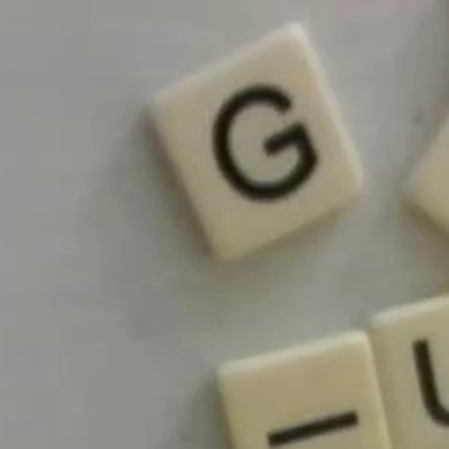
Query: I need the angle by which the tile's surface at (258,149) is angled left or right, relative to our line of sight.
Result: 10 degrees right.
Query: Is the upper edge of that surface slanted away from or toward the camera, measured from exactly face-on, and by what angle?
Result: 2 degrees toward.
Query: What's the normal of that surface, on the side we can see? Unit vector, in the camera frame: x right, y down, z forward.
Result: x=0.14, y=0.08, z=-0.99
